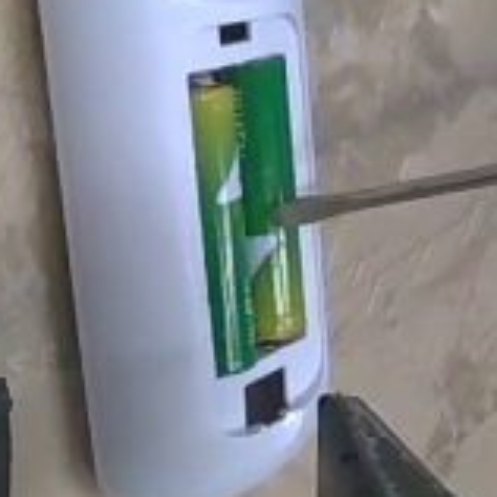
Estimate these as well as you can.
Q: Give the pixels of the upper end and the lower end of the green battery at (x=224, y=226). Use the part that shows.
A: (x=212, y=78) and (x=236, y=374)
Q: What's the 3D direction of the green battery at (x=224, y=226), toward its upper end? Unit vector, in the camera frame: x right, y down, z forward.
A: (-0.07, -0.97, -0.24)
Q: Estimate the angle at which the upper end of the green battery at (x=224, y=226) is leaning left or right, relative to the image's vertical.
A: 5° left
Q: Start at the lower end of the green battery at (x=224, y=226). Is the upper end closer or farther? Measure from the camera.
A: closer
